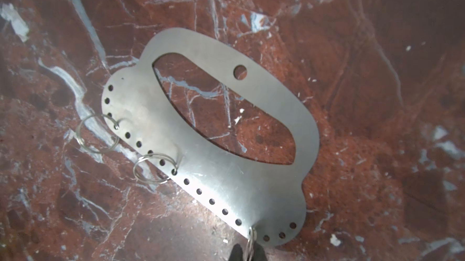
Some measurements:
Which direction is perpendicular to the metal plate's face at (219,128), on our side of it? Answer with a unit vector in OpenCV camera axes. (-0.25, -0.04, -0.97)
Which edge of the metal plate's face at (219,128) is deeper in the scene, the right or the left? left
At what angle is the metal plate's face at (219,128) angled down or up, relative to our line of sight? 3° up
